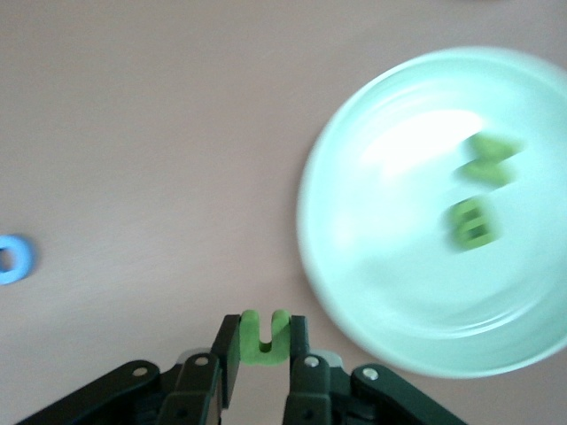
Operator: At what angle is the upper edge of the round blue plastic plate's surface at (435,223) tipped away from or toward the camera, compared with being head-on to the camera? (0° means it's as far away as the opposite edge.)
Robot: 0°
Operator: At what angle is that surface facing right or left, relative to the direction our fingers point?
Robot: left by 1°
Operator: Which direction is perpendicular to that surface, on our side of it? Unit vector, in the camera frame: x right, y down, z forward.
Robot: [-0.03, -0.03, -1.00]
